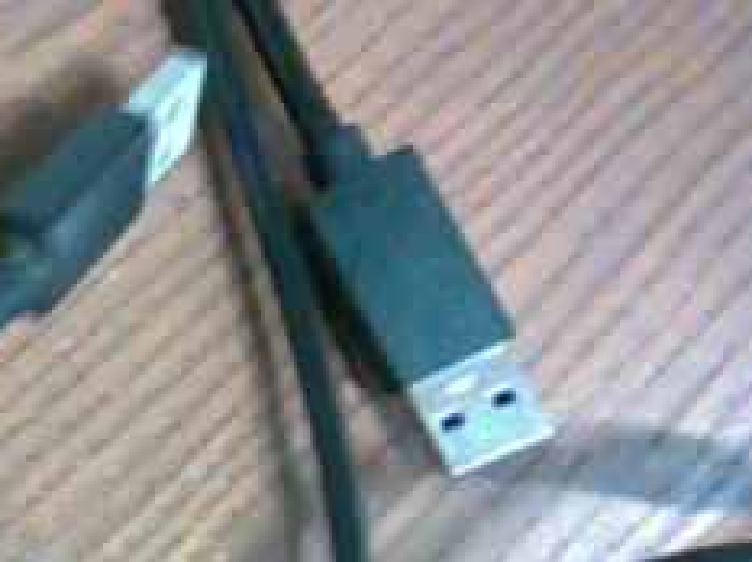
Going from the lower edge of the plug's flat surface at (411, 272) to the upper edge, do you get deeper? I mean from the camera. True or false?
true
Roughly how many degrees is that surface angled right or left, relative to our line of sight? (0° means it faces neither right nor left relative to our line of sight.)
right by 21°
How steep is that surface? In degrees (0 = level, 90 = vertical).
25°
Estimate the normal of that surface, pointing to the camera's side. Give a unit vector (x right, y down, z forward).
[0.32, -0.25, -0.91]
